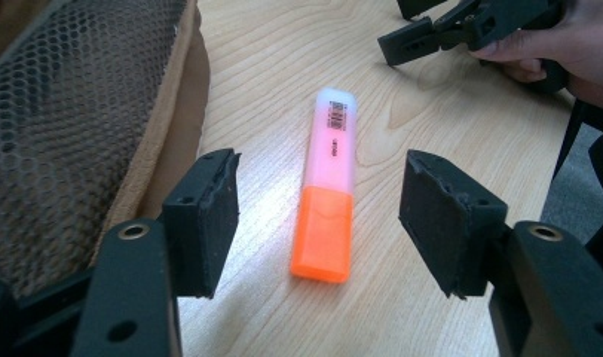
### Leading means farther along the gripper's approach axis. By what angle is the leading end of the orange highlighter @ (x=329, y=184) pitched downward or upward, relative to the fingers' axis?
34° up

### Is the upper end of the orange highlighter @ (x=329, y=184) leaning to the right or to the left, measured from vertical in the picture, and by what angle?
5° right

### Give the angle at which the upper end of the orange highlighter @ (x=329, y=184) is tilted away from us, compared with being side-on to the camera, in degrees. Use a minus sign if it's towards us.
42

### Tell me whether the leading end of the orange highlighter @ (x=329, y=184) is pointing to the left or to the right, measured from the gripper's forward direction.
right

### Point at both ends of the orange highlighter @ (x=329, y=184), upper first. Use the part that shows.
(x=337, y=88) and (x=320, y=280)

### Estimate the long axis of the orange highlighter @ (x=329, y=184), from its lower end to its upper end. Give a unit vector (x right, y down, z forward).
(0.12, -0.78, 0.62)

